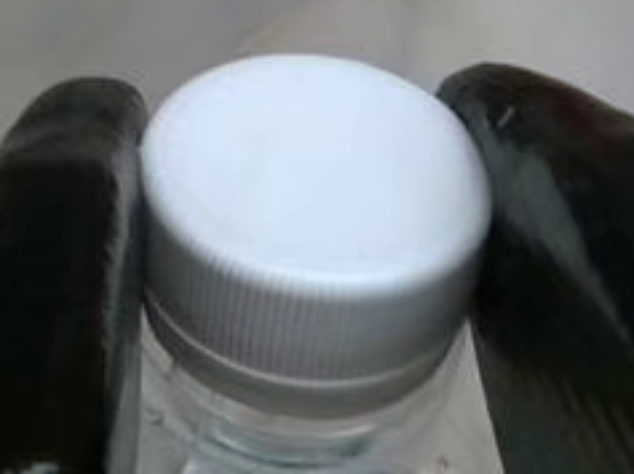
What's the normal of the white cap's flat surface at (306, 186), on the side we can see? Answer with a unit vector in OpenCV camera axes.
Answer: x=0.13, y=-0.70, z=-0.70
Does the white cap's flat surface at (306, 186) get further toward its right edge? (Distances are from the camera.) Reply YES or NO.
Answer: YES
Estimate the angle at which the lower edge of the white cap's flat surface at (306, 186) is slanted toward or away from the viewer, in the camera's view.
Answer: 47 degrees toward.
